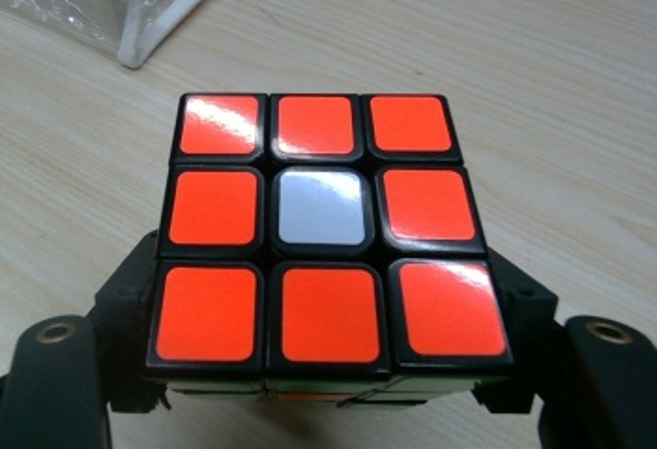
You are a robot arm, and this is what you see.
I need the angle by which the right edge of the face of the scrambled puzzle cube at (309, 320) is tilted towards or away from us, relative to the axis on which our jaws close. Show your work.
Normal (right, down, forward): [0.12, -0.50, -0.86]
Line between the fingertips: [0.99, 0.01, 0.15]
Result: Towards by 1°
